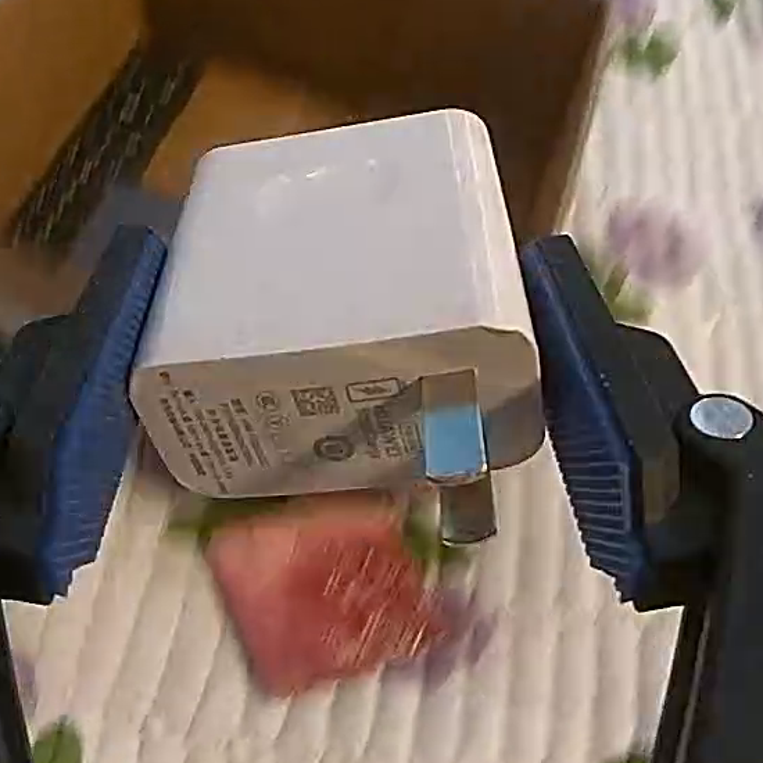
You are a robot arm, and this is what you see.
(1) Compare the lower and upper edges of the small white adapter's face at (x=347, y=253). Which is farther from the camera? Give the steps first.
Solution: Normal (right, down, forward): [-0.15, -0.68, -0.72]
Result: The upper edge.
